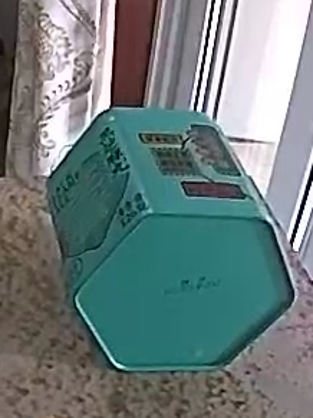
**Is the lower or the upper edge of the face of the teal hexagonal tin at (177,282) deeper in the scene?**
the lower edge

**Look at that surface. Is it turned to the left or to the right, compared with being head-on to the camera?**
to the right

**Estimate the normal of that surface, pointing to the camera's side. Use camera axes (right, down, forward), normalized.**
x=0.25, y=0.61, z=-0.75

